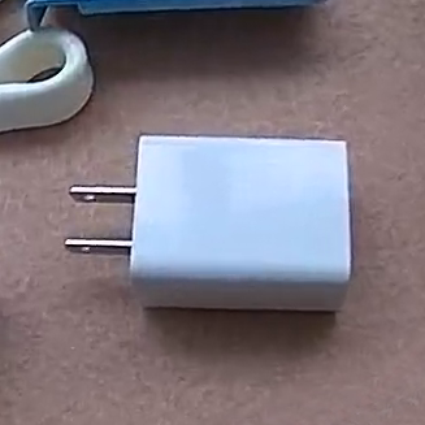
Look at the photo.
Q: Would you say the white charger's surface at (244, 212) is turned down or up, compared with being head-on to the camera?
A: up
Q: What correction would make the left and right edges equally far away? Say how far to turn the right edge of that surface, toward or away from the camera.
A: turn it 1 degree away from the camera
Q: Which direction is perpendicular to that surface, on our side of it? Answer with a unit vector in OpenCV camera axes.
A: [-0.05, -0.39, -0.92]
